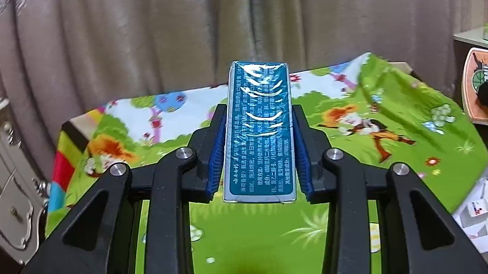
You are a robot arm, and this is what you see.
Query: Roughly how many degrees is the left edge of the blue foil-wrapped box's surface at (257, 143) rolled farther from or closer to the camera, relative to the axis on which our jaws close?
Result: Farther by 1 degree
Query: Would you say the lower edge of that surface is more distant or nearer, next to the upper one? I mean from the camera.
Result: Nearer
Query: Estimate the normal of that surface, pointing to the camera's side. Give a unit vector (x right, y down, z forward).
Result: x=-0.05, y=-0.23, z=-0.97
